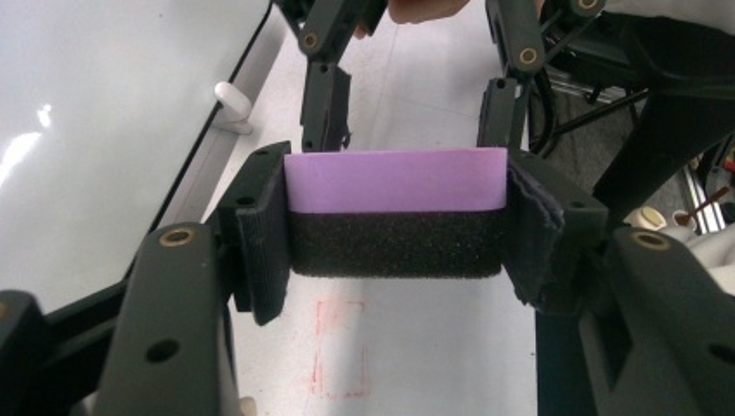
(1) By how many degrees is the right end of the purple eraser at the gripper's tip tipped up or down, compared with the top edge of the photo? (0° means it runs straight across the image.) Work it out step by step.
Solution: Ends: right (507, 181); left (285, 186)
Result: 1 deg up
